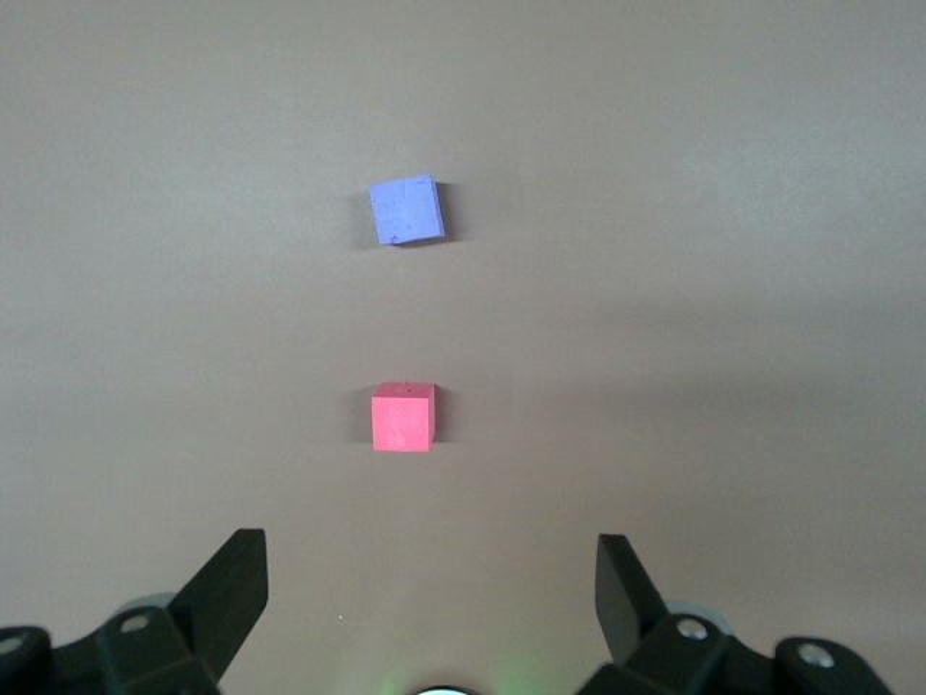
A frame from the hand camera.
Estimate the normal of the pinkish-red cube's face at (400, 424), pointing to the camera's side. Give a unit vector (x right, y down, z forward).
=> [-0.07, 0.20, -0.98]
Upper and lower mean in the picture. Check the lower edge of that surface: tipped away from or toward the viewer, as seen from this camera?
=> away from the viewer
